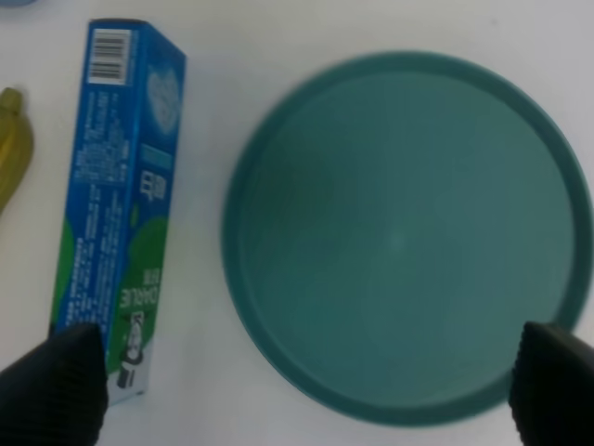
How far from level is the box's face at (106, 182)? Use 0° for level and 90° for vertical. 3°
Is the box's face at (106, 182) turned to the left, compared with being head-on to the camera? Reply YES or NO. YES
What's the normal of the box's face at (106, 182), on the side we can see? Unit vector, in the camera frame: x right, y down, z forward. (-0.19, -0.07, -0.98)
